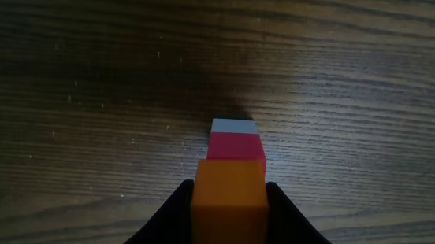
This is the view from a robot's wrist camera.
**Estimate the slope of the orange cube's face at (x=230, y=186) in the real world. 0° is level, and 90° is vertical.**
73 deg

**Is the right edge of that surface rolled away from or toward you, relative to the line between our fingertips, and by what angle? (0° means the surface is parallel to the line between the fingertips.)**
3 deg toward

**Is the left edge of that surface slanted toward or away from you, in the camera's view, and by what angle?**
2 deg away

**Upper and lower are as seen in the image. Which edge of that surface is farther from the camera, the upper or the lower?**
upper

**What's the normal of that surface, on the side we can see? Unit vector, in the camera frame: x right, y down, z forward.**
x=-0.05, y=-0.81, z=-0.59

